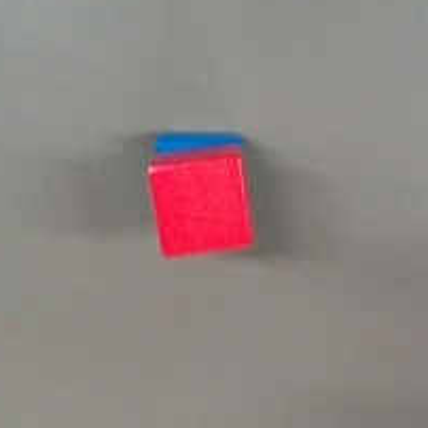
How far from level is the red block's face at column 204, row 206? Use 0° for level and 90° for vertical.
3°.
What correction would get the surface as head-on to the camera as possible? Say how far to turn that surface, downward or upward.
Turn it up by 12°.
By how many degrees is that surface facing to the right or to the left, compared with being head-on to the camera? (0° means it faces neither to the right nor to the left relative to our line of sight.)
Left by 2°.
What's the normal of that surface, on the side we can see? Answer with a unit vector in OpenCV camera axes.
x=-0.02, y=0.22, z=-0.98
